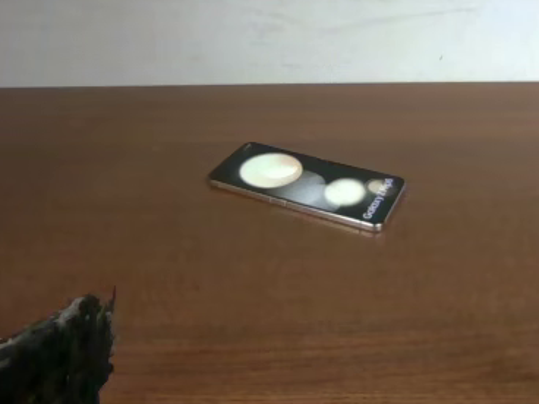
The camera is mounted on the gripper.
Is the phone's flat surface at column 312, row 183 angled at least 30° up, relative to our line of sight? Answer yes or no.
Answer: yes
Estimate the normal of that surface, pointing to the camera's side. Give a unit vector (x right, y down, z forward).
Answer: [-0.12, -0.78, -0.62]
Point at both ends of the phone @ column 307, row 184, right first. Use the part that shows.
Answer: column 399, row 211 and column 214, row 156
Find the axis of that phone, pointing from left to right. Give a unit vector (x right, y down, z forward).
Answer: [0.82, 0.28, -0.51]
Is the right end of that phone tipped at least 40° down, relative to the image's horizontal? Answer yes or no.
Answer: no
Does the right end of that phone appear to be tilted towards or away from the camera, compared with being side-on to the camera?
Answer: towards the camera
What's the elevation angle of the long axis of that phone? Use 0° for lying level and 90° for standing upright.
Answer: 0°
